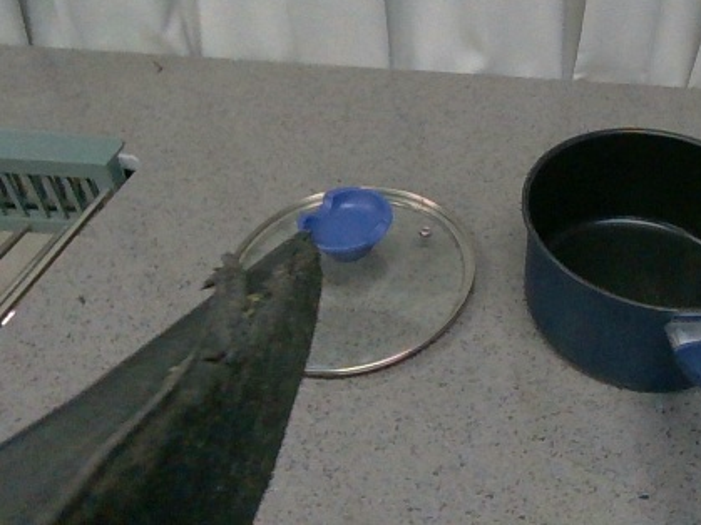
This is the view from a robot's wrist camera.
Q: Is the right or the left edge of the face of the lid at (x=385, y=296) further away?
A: left
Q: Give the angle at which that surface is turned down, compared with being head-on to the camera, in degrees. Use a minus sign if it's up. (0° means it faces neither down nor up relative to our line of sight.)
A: -43
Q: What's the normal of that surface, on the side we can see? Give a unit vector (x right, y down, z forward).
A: (-0.13, -0.71, -0.69)
